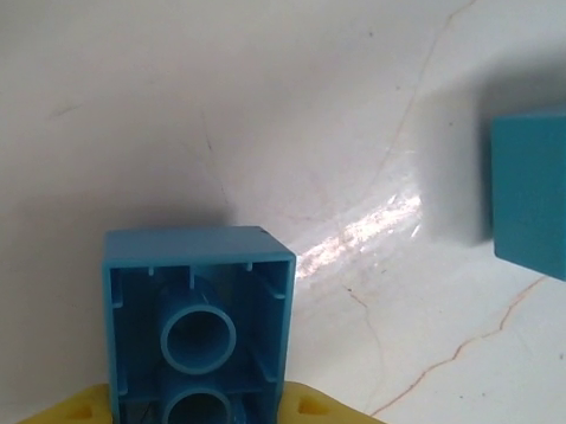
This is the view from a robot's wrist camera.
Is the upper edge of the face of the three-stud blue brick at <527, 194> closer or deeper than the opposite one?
Closer
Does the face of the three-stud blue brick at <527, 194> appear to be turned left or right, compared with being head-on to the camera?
Left
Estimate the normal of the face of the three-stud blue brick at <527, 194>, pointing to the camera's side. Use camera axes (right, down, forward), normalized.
x=-0.95, y=0.18, z=-0.25
